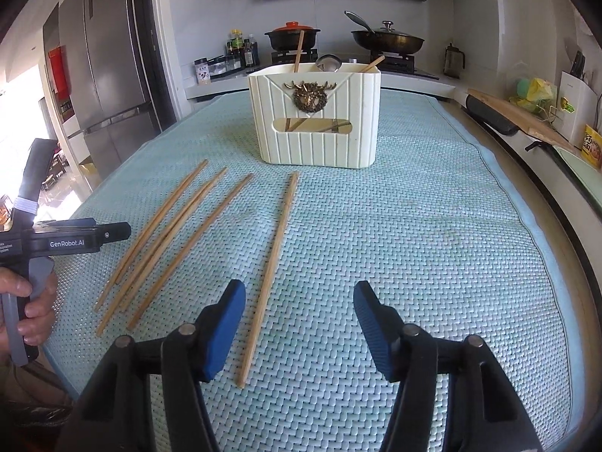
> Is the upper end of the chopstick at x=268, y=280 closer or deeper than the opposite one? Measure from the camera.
deeper
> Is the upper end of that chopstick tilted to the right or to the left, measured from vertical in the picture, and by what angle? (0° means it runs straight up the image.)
14° right
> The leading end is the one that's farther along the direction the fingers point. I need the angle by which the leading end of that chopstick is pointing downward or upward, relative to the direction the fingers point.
29° up
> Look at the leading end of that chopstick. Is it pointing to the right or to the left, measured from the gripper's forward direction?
right
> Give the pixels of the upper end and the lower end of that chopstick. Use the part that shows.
x=297, y=171 and x=241, y=388
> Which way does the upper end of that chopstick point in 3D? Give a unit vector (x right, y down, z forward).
x=0.13, y=-0.70, z=0.70
